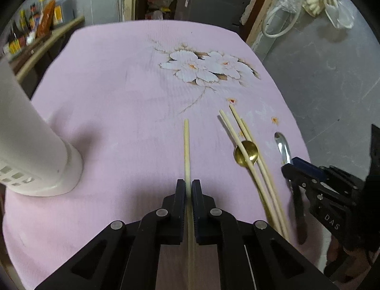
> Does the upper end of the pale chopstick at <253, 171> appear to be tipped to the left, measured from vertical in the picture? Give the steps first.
Ends: upper <219, 110>; lower <279, 234>
Result: Yes.
